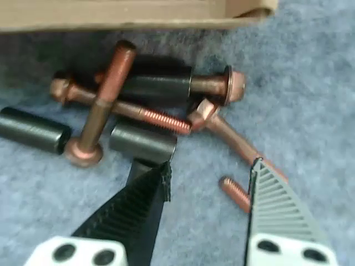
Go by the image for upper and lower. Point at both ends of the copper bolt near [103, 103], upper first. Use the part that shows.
[129, 42] and [76, 165]
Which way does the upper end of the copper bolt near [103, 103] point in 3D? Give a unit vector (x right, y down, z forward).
(0.48, -0.74, -0.48)
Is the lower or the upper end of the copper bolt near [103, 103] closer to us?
upper
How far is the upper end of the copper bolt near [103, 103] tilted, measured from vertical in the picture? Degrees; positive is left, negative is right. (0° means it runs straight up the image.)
-23
